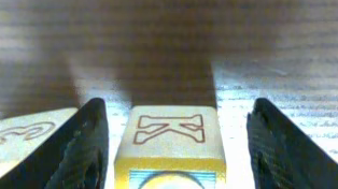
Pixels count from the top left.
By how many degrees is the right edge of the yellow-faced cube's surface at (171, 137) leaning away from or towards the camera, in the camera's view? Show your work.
Normal (right, down, forward): [0.00, -0.90, -0.44]
Result: 0°.
